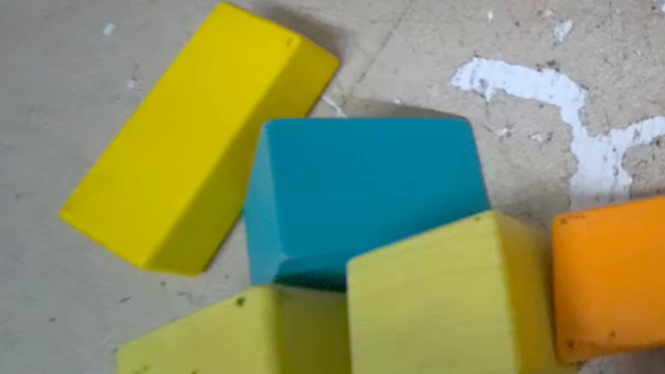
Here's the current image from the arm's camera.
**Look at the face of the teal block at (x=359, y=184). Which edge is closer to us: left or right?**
The left edge.

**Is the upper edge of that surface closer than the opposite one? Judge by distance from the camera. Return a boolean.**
False

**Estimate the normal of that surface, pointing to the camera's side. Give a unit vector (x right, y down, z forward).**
x=0.11, y=-0.39, z=-0.91

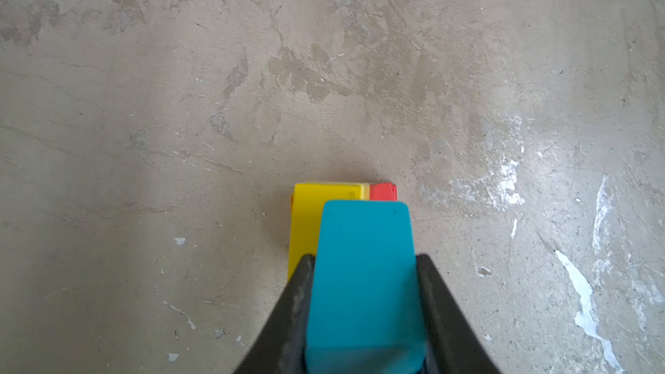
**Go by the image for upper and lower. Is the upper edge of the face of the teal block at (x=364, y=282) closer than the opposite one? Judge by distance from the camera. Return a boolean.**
False

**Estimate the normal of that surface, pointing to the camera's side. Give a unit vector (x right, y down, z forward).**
x=-0.01, y=-0.63, z=-0.78

